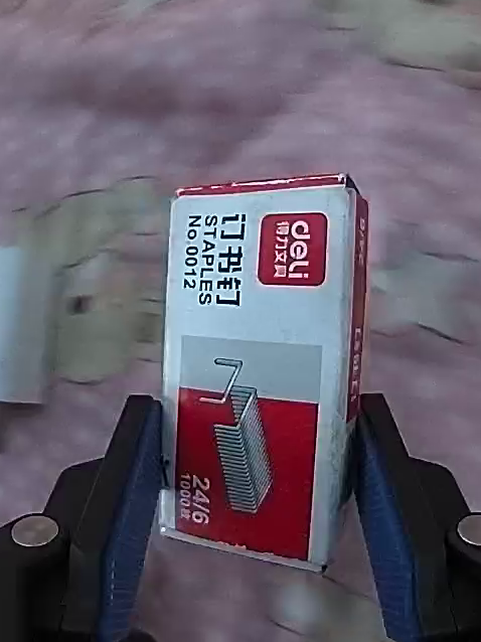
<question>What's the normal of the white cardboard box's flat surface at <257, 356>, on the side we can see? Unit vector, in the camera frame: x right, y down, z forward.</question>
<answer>(-0.46, 0.00, -0.89)</answer>
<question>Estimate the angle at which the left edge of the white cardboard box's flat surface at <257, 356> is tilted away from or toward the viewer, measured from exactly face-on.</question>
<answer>26 degrees away.</answer>
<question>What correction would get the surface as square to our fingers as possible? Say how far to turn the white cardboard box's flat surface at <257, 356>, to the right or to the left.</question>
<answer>Turn it 29 degrees right.</answer>
